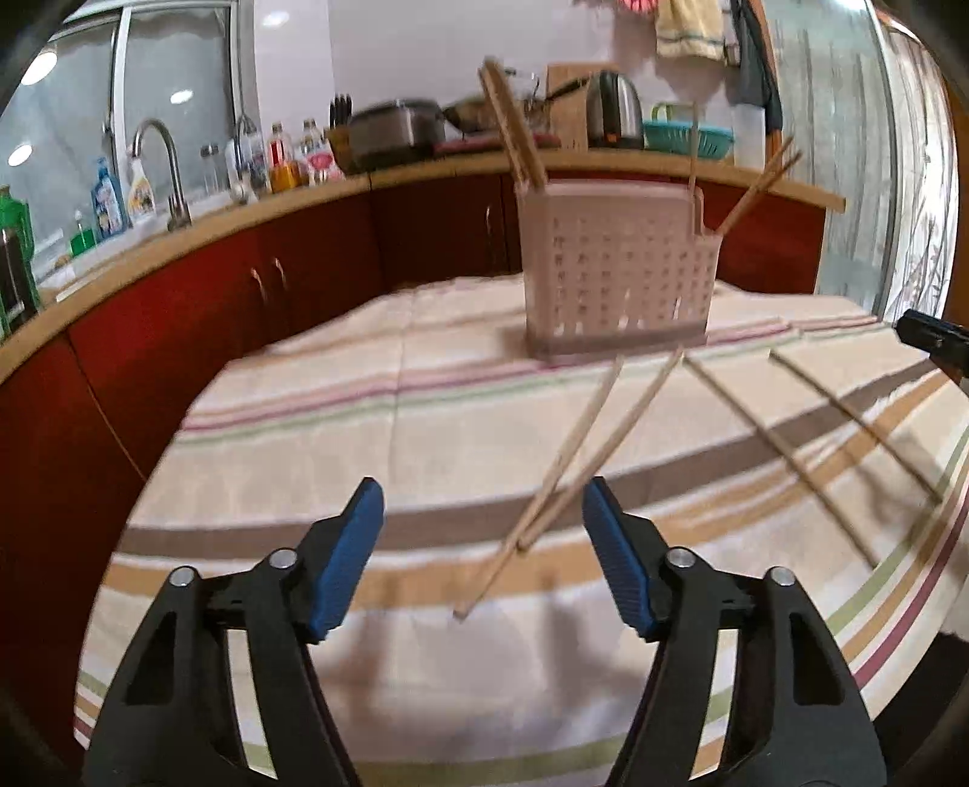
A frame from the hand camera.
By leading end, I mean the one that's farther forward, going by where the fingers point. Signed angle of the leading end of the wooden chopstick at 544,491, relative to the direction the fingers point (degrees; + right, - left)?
35
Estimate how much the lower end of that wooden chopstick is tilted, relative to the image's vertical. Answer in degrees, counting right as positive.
-32
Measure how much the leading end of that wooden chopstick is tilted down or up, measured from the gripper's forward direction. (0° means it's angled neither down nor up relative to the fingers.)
Up by 24 deg
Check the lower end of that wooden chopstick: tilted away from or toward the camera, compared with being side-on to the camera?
Toward
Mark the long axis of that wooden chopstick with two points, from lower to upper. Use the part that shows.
456,618 and 621,356
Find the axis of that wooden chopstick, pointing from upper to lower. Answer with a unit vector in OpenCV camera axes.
[-0.53, 0.53, -0.66]
